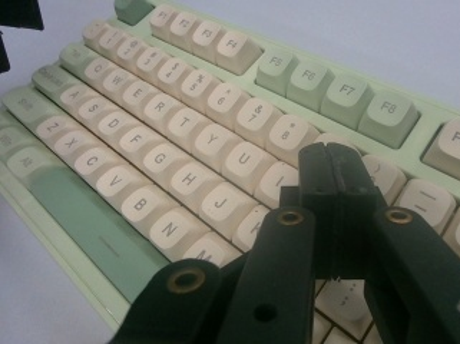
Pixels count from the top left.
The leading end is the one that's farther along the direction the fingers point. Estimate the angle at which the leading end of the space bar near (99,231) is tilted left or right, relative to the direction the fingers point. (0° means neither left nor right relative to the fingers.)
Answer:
56° left
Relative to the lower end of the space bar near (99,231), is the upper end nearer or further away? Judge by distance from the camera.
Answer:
Further away
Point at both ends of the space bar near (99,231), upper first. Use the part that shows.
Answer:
(42,173) and (150,283)
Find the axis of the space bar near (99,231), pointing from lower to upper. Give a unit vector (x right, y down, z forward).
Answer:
x=-0.68, y=-0.45, z=0.58
